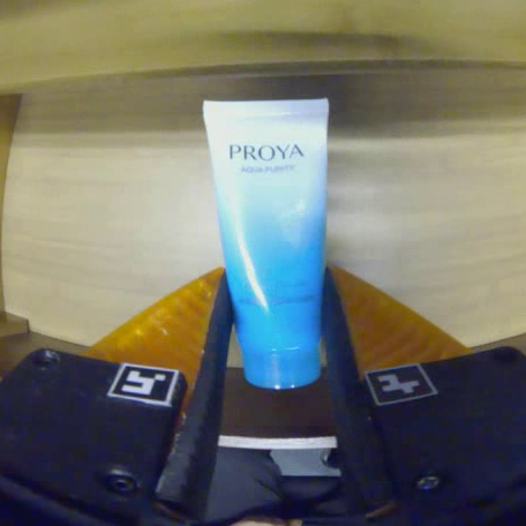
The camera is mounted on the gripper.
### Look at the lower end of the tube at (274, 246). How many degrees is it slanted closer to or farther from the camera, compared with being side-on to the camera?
farther by 29°

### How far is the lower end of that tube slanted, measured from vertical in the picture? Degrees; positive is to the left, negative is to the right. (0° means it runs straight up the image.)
-4

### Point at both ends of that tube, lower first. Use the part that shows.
(286, 388) and (265, 99)

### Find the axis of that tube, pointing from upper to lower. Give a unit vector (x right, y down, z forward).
(0.06, 0.90, 0.43)

